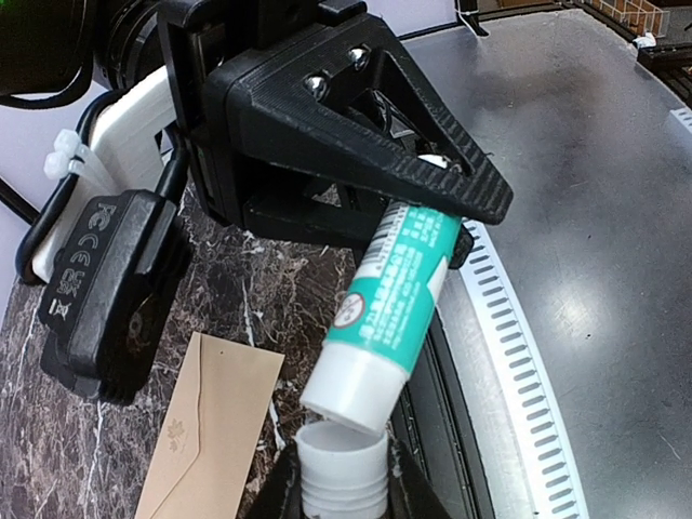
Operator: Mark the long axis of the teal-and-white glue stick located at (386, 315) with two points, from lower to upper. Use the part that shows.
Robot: (340, 423) and (427, 204)
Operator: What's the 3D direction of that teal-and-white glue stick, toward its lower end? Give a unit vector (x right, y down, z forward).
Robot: x=-0.39, y=0.83, z=-0.40
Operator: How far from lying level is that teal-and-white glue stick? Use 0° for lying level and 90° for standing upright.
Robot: 1 degree
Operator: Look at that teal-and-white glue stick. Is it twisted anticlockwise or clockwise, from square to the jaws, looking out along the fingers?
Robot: clockwise
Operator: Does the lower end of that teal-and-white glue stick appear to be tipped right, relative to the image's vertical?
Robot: no
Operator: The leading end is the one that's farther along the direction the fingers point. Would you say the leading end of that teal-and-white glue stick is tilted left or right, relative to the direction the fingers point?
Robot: right
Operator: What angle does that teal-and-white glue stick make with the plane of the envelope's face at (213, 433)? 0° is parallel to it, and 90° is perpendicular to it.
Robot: 1 degree
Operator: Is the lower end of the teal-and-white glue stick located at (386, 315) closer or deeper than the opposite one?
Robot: closer
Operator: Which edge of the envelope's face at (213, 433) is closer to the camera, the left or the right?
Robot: right
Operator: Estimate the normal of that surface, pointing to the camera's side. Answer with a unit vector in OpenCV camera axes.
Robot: x=-0.25, y=-0.49, z=-0.83
